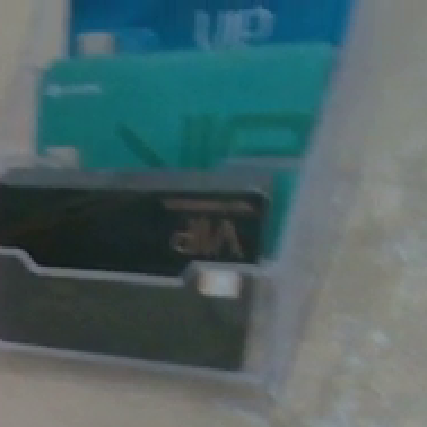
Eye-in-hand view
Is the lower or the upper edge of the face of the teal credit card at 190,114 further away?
the upper edge
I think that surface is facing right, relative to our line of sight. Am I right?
nope
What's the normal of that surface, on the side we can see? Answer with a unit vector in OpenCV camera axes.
[-0.25, -0.07, -0.97]
